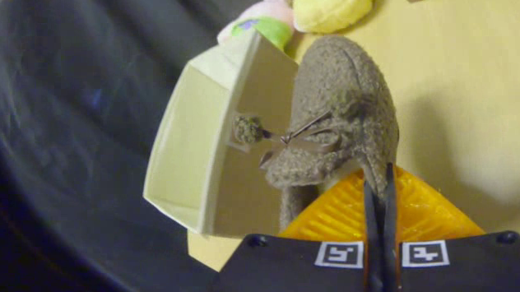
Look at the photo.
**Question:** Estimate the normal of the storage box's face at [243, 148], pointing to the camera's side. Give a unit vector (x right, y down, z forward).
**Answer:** [0.64, -0.05, -0.77]

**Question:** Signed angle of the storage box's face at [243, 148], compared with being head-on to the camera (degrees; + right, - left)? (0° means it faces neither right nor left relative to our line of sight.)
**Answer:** 36

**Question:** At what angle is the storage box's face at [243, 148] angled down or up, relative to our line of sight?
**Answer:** 3° up

